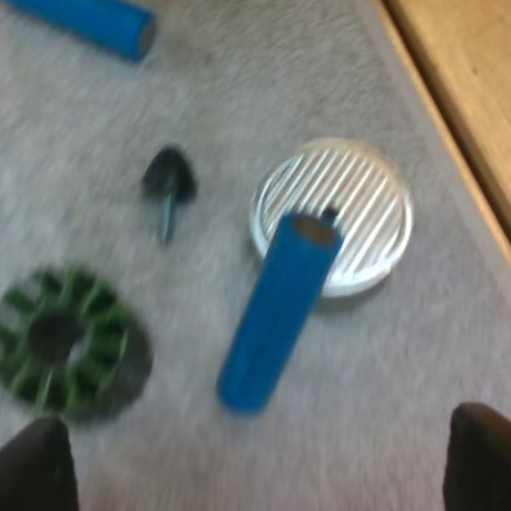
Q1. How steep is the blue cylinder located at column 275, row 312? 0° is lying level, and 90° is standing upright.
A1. 50°

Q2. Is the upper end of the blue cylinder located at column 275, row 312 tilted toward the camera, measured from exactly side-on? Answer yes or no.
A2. yes

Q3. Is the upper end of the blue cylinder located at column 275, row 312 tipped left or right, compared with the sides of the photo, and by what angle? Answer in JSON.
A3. {"direction": "right", "degrees": 20}

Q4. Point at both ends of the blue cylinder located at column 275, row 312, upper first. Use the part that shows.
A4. column 312, row 214 and column 238, row 412

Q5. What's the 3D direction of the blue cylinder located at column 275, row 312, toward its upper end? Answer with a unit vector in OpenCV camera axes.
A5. (0.26, -0.80, -0.54)

